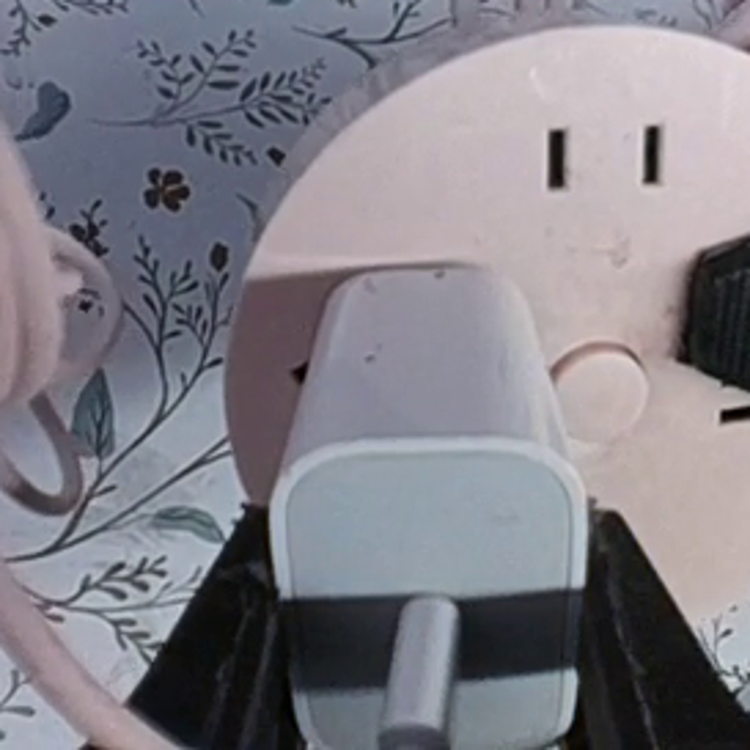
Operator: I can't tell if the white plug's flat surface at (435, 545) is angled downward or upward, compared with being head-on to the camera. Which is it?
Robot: down
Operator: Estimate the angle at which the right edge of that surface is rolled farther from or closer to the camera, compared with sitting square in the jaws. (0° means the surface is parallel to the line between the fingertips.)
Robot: 1 deg farther
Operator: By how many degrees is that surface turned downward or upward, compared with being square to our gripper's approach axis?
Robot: 20 deg up
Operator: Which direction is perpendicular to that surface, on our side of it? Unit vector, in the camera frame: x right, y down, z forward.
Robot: (-0.05, 0.40, -0.91)
